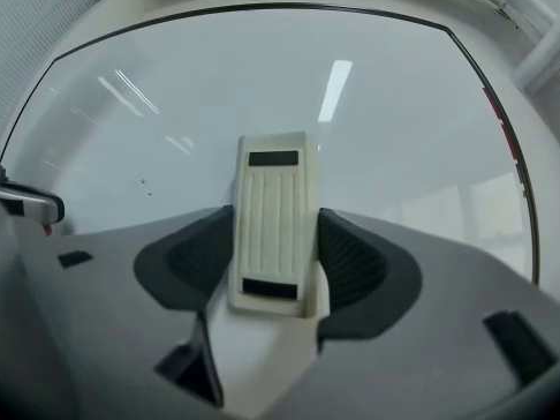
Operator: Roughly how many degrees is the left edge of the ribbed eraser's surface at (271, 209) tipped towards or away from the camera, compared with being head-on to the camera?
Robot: 8° away
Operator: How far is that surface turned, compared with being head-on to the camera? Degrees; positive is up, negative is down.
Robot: 1
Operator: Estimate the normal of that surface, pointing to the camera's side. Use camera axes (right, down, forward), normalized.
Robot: [-0.09, -0.02, -1.00]
